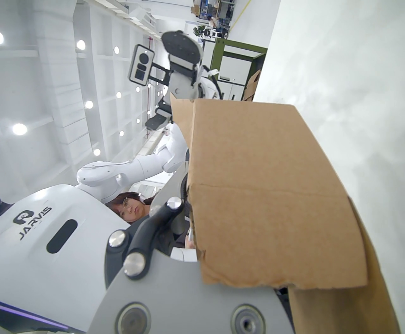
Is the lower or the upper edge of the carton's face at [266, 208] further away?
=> the upper edge
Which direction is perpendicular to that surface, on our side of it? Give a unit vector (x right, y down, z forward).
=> (0.07, -0.54, -0.84)
